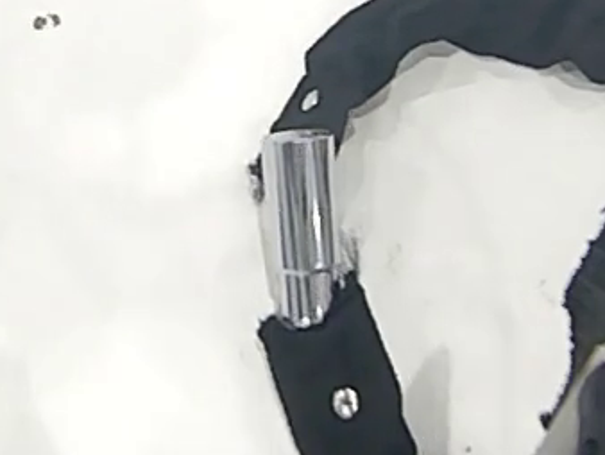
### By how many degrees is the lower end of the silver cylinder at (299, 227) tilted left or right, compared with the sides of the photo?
4° right

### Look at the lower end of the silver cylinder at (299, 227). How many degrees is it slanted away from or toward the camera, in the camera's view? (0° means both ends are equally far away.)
4° away

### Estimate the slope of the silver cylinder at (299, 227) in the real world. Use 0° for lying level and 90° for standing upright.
22°

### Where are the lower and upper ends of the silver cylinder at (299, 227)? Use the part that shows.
(307, 326) and (292, 129)

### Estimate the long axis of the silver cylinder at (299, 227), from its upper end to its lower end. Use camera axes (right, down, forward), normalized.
x=0.07, y=0.99, z=0.08

